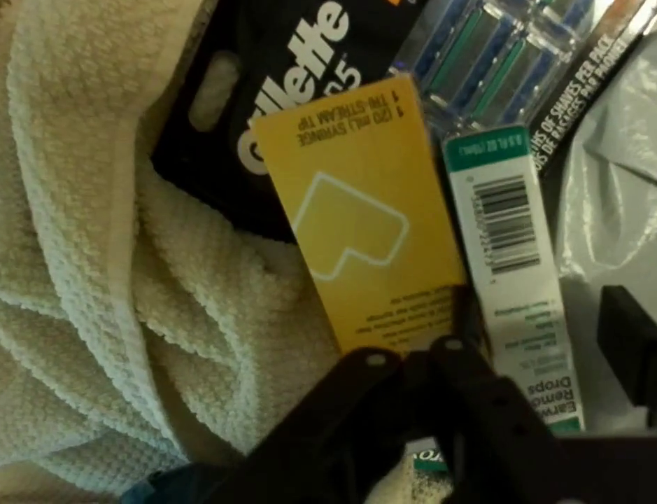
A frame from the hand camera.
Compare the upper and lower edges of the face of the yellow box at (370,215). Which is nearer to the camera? Upper
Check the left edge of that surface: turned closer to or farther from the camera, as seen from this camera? Farther
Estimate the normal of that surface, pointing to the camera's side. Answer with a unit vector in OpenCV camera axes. [-0.23, 0.27, -0.93]
